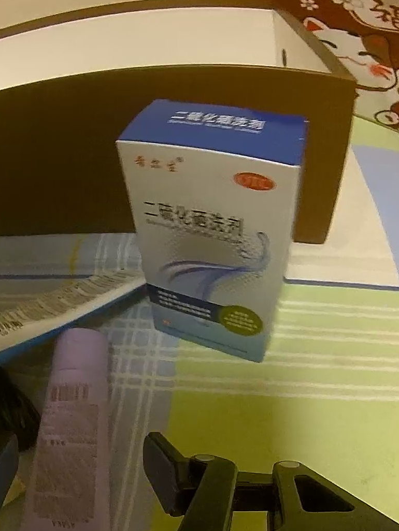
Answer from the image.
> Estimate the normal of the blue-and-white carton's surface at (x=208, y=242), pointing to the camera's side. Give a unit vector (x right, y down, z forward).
x=-0.32, y=0.68, z=-0.66
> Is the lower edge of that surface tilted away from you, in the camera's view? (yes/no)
Yes
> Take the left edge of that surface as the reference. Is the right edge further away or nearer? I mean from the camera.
Nearer
